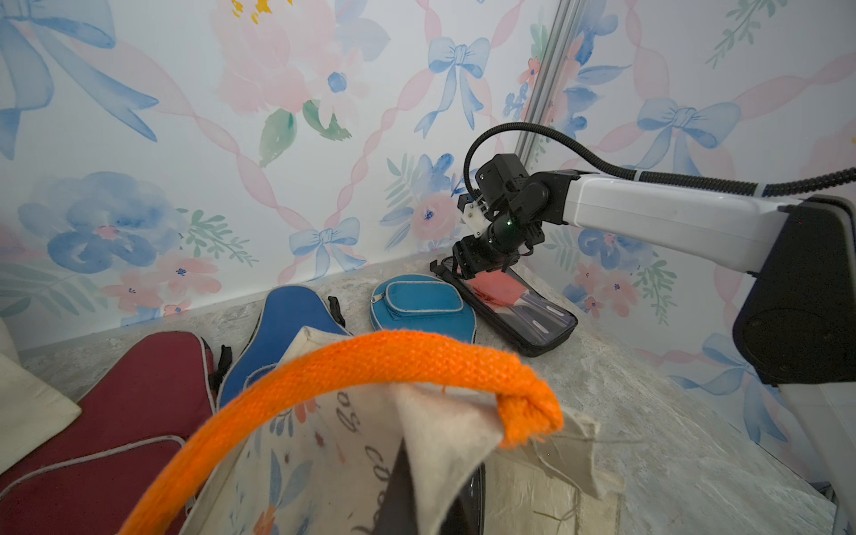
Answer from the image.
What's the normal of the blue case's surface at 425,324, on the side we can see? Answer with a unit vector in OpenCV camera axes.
(0.13, -0.70, -0.71)
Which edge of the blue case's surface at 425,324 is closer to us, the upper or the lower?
lower
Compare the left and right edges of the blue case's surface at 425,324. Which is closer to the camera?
left
